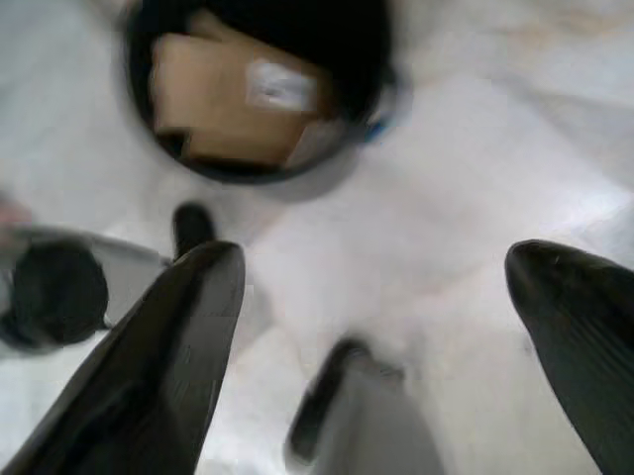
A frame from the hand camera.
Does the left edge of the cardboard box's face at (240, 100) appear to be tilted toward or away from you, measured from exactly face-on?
toward
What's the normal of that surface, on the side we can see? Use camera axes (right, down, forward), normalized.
(0.64, 0.13, -0.75)
